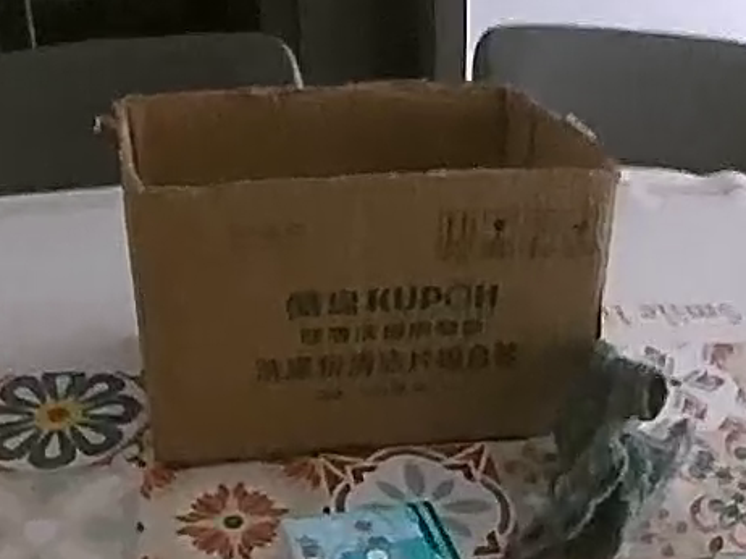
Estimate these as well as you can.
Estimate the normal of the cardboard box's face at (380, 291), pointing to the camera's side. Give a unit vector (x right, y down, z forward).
x=0.22, y=0.47, z=-0.85
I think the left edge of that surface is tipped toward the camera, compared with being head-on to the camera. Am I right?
Yep.
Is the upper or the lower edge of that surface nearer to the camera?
Upper.
